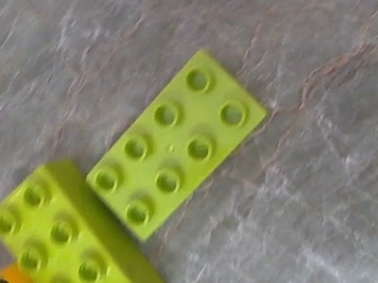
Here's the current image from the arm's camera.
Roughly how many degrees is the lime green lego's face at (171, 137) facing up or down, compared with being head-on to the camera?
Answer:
5° down
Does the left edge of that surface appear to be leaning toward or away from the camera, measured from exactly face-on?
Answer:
Away
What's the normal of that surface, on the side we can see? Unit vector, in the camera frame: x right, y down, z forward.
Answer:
[-0.30, 0.10, -0.95]
